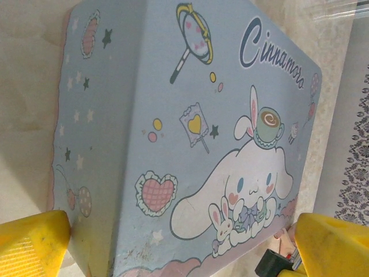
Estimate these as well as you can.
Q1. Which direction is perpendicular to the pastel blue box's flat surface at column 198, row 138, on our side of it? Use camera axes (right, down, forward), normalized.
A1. [0.70, 0.18, -0.69]

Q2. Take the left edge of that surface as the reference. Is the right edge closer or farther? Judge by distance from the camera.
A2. farther

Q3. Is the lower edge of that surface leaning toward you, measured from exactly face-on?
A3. no

